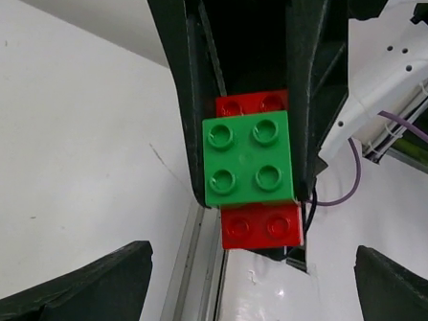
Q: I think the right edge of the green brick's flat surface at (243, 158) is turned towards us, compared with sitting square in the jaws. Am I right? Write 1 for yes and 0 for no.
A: 1
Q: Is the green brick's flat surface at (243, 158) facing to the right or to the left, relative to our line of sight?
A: left
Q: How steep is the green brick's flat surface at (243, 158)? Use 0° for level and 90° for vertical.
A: 51°
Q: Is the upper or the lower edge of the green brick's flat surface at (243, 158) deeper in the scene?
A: upper
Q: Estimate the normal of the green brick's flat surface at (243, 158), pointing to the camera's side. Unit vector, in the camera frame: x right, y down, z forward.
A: (-0.35, -0.23, -0.91)
